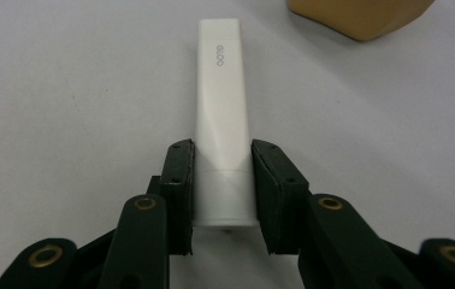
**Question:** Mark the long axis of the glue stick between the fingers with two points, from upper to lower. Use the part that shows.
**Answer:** (218, 18) and (226, 226)

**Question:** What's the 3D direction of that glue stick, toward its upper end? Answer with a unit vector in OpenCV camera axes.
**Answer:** x=-0.04, y=-0.93, z=0.37

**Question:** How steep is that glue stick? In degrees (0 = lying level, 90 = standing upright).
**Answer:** 3 degrees

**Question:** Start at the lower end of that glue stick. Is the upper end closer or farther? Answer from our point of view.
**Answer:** Farther

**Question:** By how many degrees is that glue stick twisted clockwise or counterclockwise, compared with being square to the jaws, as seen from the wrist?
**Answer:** 0 degrees

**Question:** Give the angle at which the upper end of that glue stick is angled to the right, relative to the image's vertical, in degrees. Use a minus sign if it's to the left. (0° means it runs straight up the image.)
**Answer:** -2

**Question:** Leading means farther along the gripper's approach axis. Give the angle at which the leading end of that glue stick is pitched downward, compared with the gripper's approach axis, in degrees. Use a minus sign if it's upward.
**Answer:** -51

